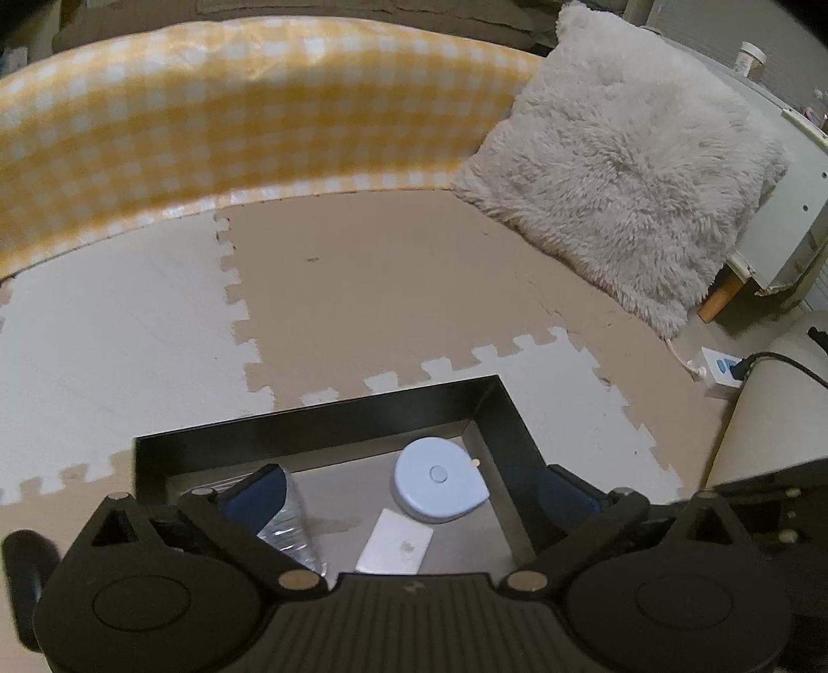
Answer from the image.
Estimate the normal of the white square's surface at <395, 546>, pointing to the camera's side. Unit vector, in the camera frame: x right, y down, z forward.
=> x=0.21, y=-0.68, z=-0.71
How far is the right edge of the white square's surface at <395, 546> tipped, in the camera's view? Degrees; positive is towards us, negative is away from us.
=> -10
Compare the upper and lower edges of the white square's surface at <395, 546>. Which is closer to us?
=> lower
